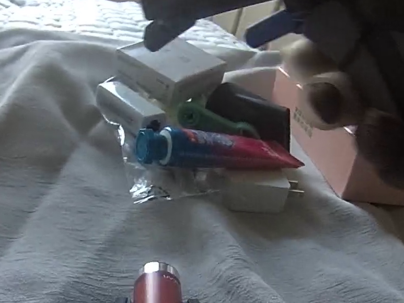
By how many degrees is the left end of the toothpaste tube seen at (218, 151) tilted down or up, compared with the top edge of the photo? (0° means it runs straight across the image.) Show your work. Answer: Ends: left (134, 144); right (302, 161)
Result: 6 deg up
